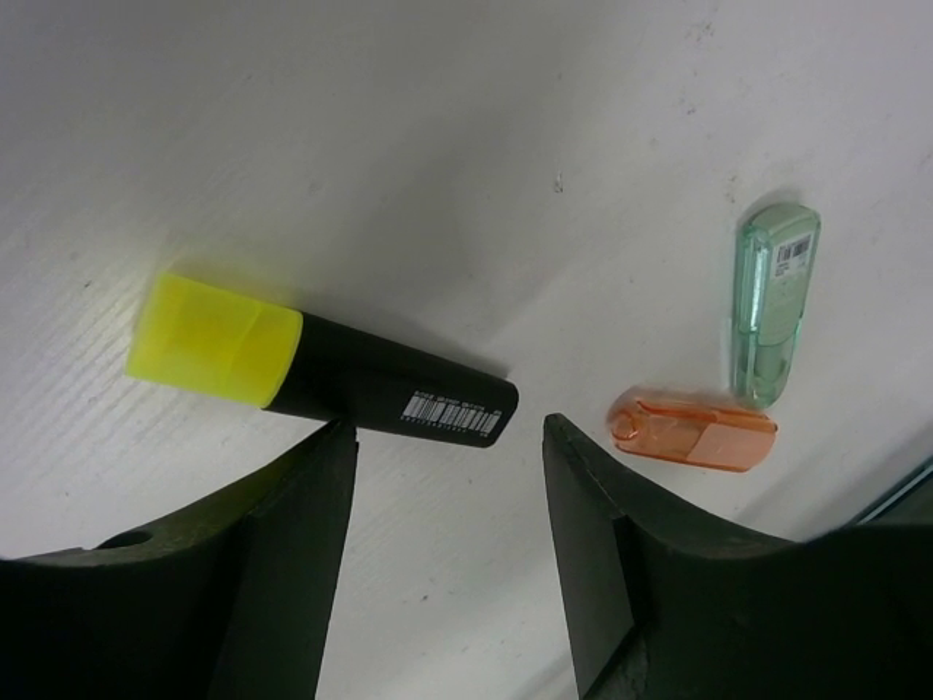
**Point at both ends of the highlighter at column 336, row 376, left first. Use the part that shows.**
column 137, row 326 and column 512, row 421

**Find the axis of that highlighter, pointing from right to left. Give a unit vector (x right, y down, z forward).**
(-0.79, -0.26, -0.56)

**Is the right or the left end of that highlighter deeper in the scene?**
right

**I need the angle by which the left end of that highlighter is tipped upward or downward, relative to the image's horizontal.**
up by 14°

